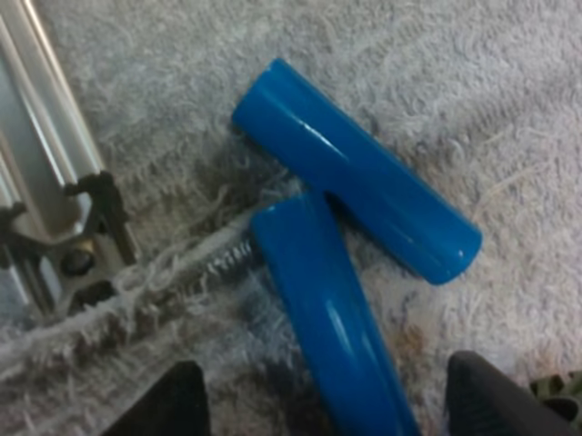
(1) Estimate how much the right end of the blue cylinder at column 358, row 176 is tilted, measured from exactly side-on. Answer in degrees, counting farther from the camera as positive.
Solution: 9
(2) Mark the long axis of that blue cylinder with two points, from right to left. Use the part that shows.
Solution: column 465, row 269 and column 254, row 83
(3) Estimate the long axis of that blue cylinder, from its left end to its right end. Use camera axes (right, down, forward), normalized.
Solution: x=0.76, y=0.64, z=0.11
